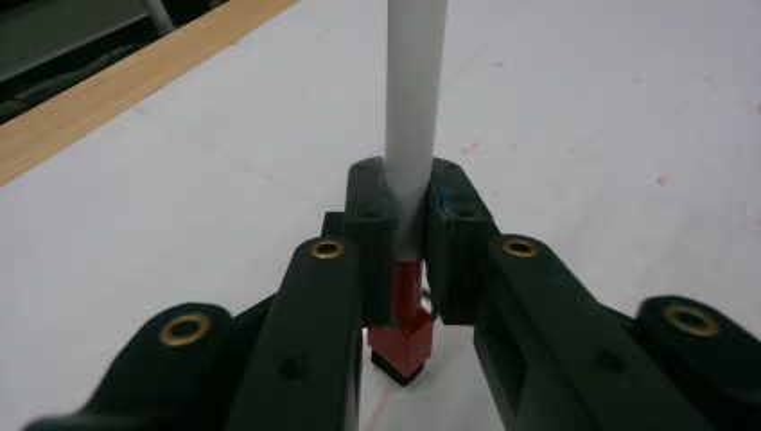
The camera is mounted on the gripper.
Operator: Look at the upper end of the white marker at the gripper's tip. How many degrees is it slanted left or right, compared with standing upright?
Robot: 2 degrees right.
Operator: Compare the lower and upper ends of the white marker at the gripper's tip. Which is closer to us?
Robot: Upper.
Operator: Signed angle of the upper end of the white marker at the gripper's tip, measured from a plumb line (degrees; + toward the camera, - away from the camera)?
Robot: -23
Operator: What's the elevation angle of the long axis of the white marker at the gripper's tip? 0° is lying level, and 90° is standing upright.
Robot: 67 degrees.
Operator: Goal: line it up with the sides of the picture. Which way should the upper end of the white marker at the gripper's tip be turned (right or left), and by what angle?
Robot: Turn it 2 degrees left.
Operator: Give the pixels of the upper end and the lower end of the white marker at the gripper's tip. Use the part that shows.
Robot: x=415, y=0 and x=407, y=261
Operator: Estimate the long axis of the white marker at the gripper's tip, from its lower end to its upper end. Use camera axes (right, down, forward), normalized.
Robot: x=-0.01, y=-0.87, z=-0.49
